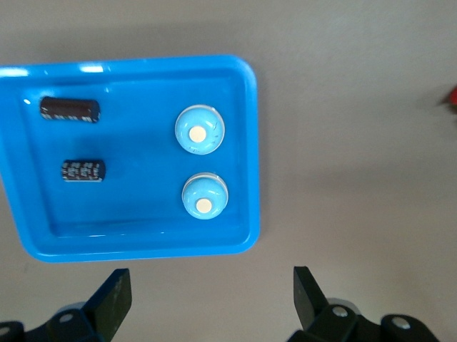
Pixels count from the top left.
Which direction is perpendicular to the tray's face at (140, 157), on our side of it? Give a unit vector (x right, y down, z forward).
(0.01, 0.29, -0.96)
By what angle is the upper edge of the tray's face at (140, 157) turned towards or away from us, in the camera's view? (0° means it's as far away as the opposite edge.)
Towards us by 15°.
